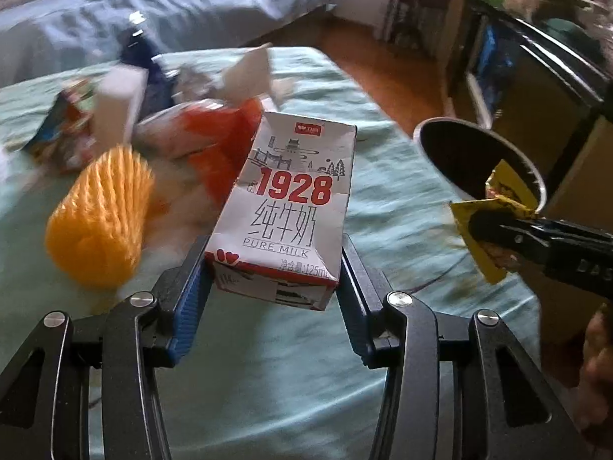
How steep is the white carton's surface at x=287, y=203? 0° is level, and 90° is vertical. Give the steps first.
Normal (right, down, forward): (0.06, -0.52, -0.85)
Up: (0.15, -0.61, -0.78)
Result: 9 degrees.
